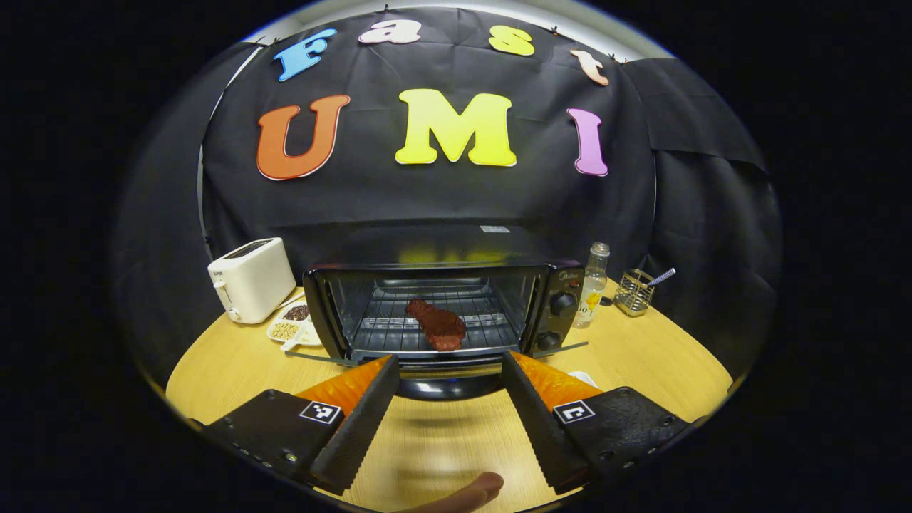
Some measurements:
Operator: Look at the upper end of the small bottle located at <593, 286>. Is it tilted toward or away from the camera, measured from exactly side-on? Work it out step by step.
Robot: Ends: upper <601, 242>; lower <581, 329>
Axis, lower to upper (right, down, forward): [0.04, -0.98, -0.19]
Result: toward
